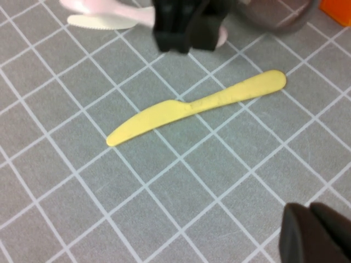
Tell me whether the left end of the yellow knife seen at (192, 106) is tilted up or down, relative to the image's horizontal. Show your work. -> Ends: left (103, 134); right (286, 77)
Result: Down
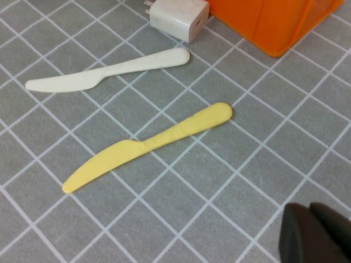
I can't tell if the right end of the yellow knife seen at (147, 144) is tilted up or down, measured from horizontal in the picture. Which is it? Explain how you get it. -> Ends: right (231, 108); left (59, 182)
Result: Up
